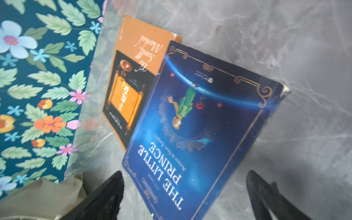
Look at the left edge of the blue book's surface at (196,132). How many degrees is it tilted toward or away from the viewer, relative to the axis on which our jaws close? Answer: Away from the viewer by 34 degrees
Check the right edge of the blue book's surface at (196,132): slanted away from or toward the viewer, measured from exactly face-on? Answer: Toward the viewer
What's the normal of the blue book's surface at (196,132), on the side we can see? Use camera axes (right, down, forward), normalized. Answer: [-0.60, -0.06, -0.80]
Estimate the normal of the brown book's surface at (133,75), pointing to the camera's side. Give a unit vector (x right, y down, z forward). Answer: [-0.60, 0.00, -0.80]
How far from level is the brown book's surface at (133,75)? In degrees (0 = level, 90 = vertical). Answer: 6 degrees
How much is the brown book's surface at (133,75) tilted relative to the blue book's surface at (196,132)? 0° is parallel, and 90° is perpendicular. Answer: 3 degrees
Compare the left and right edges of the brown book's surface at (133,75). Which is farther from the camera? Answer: The left edge
